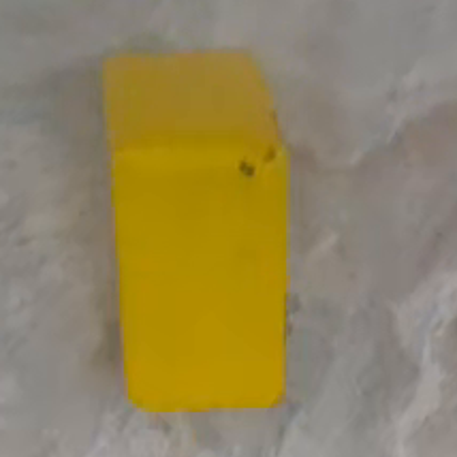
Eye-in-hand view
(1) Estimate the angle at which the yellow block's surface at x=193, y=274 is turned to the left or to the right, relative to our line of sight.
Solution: right by 5°
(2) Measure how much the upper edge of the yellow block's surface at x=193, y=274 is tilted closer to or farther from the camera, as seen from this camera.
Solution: closer by 23°
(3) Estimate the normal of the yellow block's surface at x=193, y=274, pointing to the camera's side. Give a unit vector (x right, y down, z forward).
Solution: x=0.10, y=0.38, z=-0.92
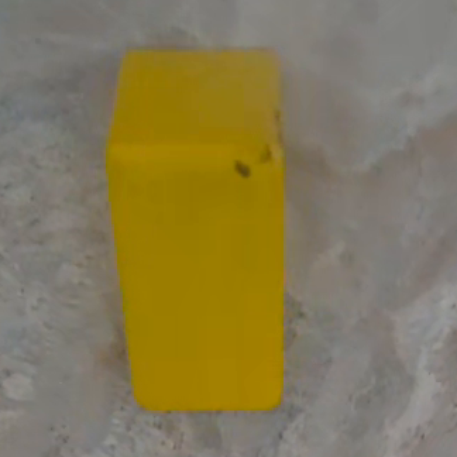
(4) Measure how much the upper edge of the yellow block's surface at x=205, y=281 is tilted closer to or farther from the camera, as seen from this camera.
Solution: closer by 24°
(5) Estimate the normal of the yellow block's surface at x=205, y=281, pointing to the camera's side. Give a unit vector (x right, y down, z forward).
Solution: x=0.00, y=0.37, z=-0.93
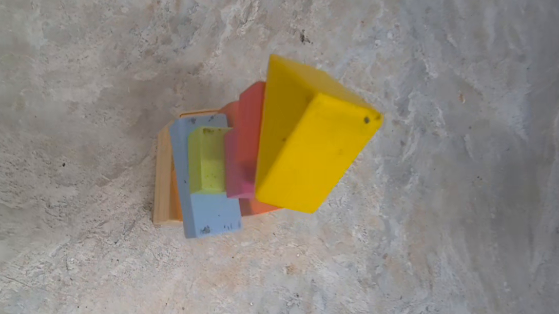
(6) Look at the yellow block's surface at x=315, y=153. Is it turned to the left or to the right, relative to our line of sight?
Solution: right
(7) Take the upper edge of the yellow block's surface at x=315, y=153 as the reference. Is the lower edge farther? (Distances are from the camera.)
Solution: yes
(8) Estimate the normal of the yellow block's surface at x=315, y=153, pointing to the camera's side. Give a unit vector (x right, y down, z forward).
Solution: x=0.35, y=0.49, z=-0.80
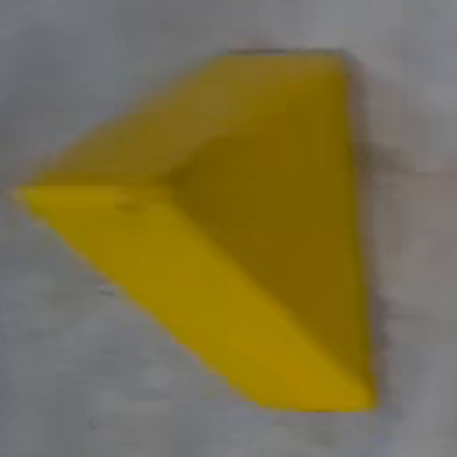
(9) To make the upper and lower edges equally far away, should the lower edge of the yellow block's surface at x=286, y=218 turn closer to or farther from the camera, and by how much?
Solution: turn it farther from the camera by 8°
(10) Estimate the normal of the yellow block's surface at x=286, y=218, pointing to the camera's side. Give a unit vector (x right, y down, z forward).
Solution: x=0.52, y=-0.11, z=-0.85
